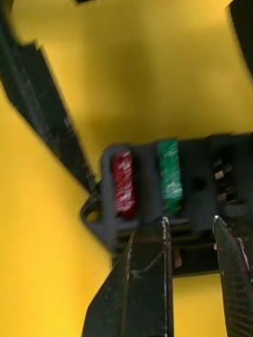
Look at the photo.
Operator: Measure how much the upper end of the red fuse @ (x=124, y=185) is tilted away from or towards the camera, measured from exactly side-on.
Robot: 16° away from the camera
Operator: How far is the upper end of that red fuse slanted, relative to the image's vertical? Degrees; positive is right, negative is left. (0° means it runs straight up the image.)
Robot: -7
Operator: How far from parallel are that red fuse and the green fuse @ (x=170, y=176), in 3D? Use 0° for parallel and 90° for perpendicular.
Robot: 4°
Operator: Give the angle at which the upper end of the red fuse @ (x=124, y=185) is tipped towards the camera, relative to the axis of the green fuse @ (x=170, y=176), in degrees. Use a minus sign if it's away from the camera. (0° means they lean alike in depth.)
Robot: 1
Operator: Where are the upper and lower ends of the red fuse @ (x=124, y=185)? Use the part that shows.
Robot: (x=120, y=152) and (x=128, y=218)
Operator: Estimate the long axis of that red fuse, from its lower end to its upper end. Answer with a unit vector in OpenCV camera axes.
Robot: [-0.11, -0.94, 0.32]
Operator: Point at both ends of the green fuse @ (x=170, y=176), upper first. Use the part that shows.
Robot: (x=167, y=140) and (x=173, y=212)
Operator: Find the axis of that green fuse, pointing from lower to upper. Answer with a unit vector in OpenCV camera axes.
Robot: [-0.05, -0.94, 0.35]
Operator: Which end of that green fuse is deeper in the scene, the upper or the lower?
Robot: The upper end
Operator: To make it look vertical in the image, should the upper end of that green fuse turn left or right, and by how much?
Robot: Turn it 5° right
